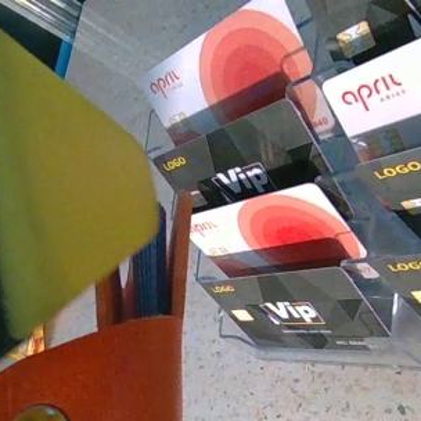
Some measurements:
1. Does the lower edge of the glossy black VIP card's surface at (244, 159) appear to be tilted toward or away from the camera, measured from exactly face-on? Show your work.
Normal (right, down, forward): (-0.51, 0.63, -0.59)
Result: away from the camera
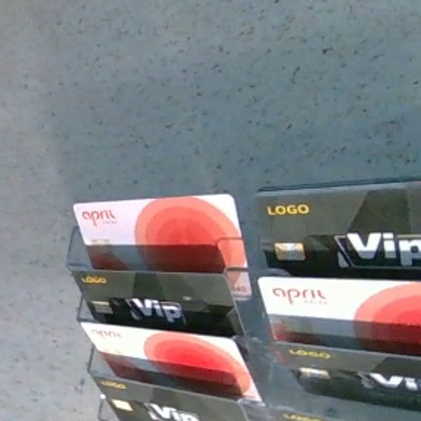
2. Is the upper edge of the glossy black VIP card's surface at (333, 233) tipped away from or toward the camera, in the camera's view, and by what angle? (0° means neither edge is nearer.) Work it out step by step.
Normal (right, down, forward): (-0.36, 0.53, -0.77)
Result: toward the camera by 35 degrees
